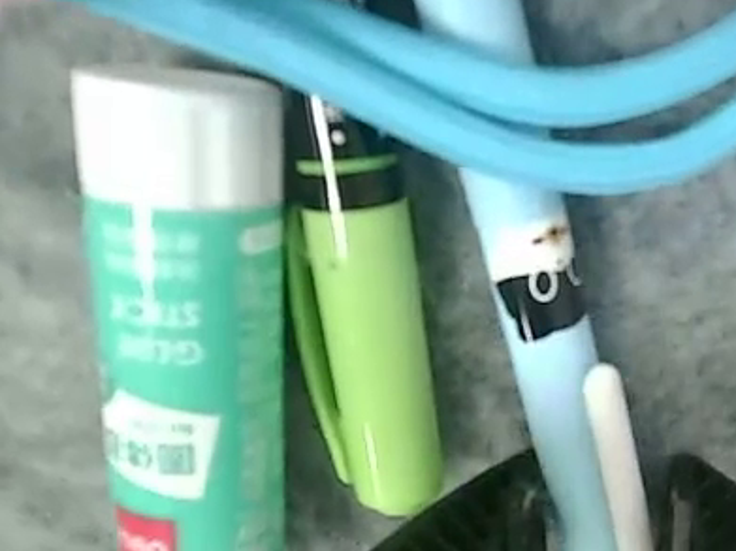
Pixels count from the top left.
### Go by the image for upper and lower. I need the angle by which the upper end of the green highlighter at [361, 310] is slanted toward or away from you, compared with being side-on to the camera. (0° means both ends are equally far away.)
18 degrees toward me

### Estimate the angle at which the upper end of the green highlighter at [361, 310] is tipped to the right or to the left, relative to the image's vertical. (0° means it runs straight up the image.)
9 degrees to the left

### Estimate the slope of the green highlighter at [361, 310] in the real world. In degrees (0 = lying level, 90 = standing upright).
1 degree

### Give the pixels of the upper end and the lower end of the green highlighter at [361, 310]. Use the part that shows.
[325, 92] and [396, 518]

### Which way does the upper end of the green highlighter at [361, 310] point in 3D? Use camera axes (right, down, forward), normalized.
[-0.14, -0.96, -0.25]

